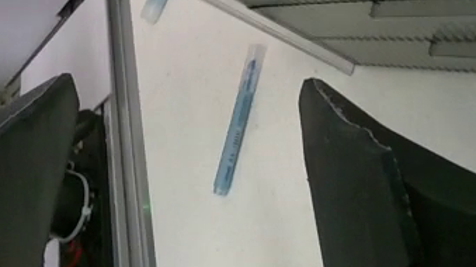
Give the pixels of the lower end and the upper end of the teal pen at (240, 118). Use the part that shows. (220, 195) and (258, 44)
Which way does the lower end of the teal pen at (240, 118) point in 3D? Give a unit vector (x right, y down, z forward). (-0.25, 0.96, -0.12)
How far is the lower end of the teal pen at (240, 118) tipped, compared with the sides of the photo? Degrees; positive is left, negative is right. 14
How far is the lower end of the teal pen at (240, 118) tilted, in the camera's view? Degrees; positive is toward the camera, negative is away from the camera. 9
